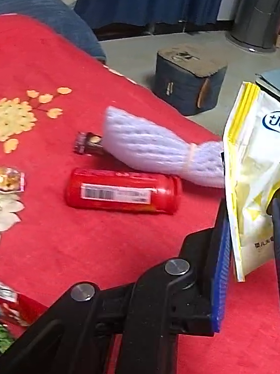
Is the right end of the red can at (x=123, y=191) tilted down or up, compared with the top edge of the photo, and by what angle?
6 degrees down
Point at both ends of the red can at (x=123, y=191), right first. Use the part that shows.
(x=181, y=196) and (x=65, y=185)
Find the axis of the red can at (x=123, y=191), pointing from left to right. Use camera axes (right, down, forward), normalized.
[1.00, 0.08, 0.04]
